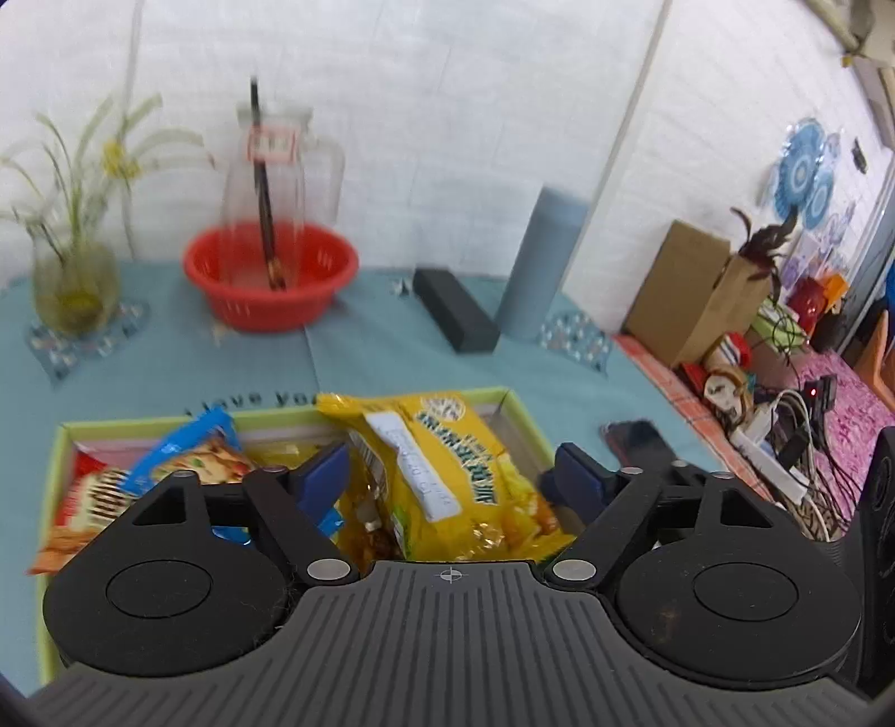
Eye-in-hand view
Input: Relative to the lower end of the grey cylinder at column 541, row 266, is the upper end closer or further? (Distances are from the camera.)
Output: Closer.
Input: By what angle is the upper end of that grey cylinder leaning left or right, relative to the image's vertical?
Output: Right by 20°.
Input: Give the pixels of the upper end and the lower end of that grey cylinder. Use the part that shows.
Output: column 567, row 193 and column 513, row 338
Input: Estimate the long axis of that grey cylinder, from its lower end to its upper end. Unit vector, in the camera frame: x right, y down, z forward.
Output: x=0.23, y=-0.78, z=-0.58
